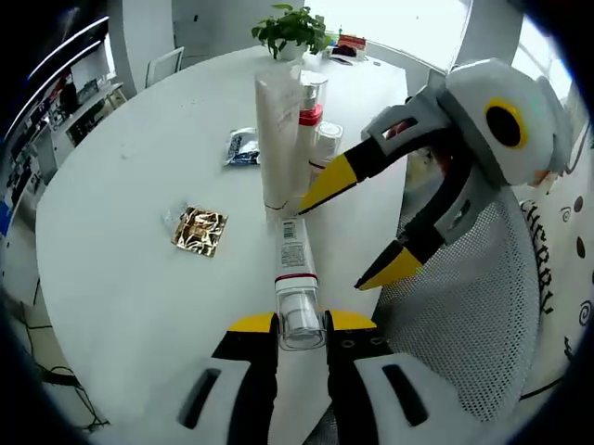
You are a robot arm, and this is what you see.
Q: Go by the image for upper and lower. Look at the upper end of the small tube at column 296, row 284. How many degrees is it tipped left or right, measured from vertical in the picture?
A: Left by 5°
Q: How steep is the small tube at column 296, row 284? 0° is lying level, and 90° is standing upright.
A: 24°
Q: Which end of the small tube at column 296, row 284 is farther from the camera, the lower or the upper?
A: Upper
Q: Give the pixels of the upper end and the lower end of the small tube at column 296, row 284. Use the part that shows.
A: column 291, row 217 and column 303, row 349
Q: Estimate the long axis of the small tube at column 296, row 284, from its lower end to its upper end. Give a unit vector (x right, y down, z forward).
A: (-0.07, -0.59, 0.81)
